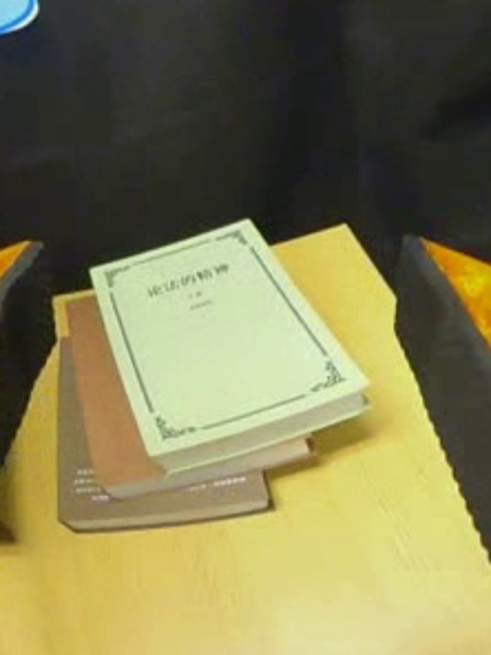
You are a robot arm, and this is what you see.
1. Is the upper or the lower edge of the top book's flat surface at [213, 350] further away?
the upper edge
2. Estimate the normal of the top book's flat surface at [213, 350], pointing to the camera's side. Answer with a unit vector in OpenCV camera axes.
(-0.18, -0.62, -0.76)
